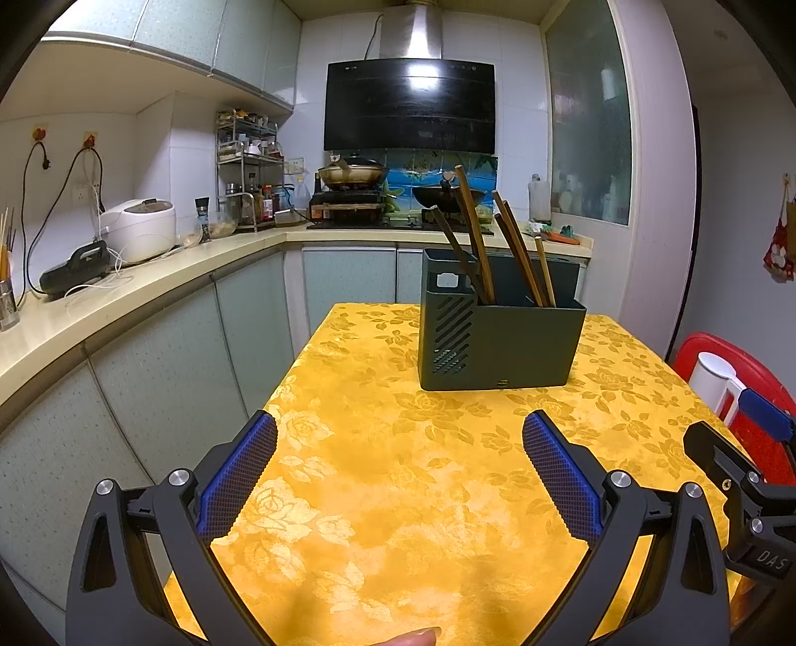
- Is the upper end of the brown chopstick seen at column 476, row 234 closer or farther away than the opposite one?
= Closer
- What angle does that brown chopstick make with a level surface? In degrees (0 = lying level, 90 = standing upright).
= 64°
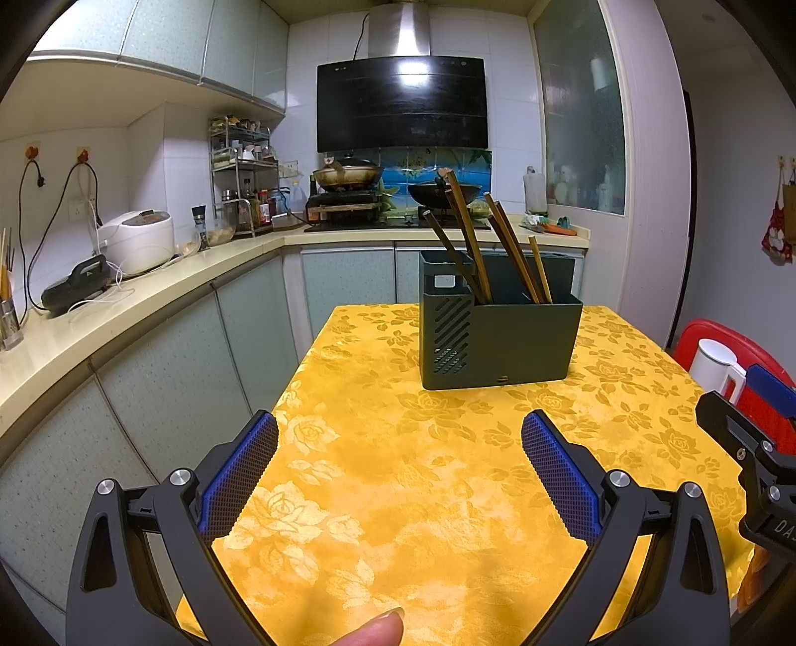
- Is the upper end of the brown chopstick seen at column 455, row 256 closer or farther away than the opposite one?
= Closer
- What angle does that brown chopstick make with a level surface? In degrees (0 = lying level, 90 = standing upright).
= 53°
